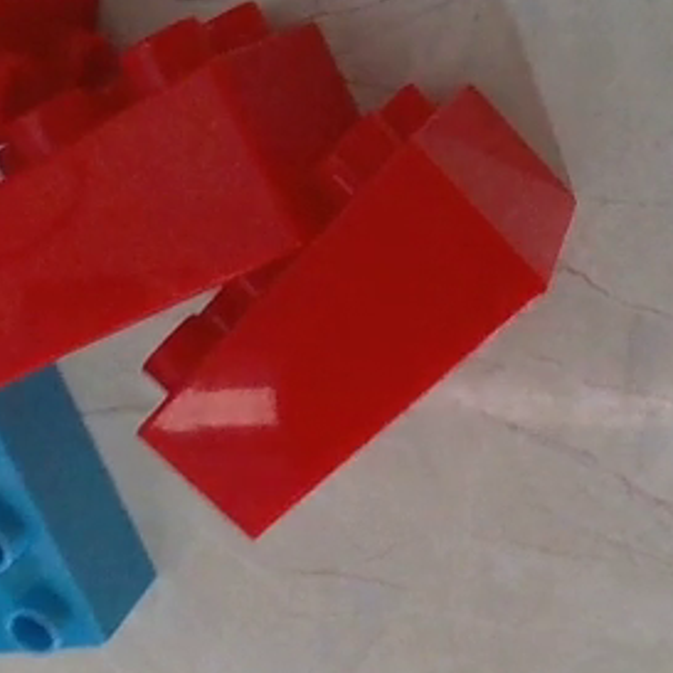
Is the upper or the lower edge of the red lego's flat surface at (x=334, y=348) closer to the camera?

The upper edge.

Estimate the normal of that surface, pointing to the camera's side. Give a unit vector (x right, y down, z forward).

[-0.28, 0.37, -0.88]

